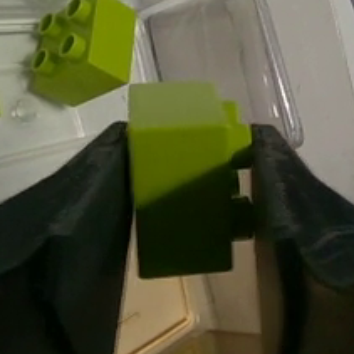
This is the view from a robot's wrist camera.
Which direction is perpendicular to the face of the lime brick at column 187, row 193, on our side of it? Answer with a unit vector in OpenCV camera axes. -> (0.05, 0.31, -0.95)
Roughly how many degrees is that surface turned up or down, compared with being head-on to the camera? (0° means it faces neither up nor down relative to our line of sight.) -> 20° down.
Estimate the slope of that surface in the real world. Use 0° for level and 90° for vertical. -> 52°.
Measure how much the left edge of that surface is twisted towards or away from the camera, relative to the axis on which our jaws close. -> 7° towards the camera.
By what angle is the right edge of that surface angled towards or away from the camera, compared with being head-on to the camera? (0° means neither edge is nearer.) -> 4° away from the camera.
